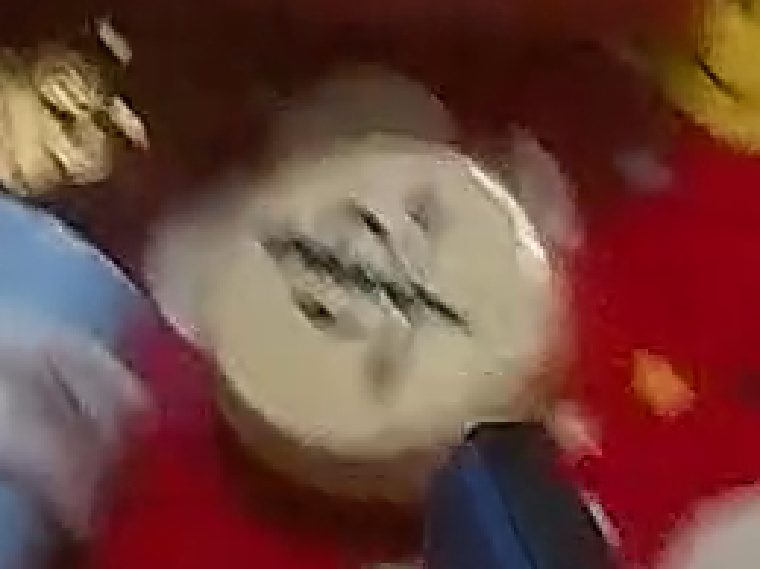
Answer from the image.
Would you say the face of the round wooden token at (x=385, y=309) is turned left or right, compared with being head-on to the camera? Left.
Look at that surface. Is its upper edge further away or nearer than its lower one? Further away.
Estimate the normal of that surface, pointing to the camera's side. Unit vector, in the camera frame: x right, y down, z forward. [-0.18, -0.47, -0.86]
